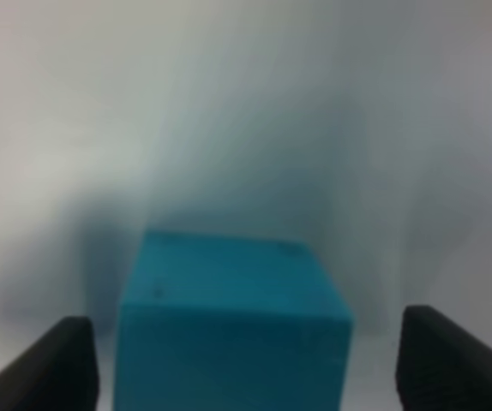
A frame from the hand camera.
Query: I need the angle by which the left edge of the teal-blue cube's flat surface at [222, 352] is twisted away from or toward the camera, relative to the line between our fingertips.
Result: 4° toward
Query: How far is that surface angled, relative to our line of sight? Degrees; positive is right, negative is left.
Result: 5
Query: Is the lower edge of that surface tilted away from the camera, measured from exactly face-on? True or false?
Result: true
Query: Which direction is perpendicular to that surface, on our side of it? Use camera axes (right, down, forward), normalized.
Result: [0.11, 0.21, -0.97]
